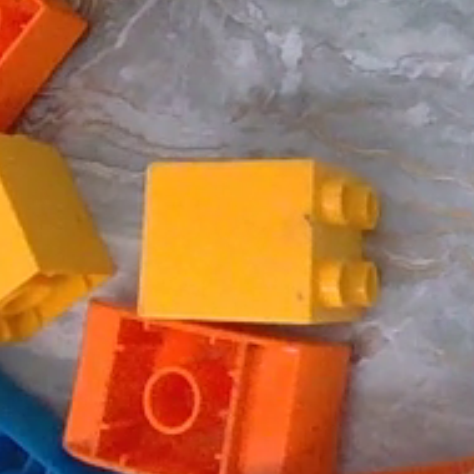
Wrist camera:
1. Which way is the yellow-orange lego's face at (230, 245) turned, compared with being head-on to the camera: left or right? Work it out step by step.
Normal (right, down, forward): [-0.43, -0.04, -0.90]
Result: Left.
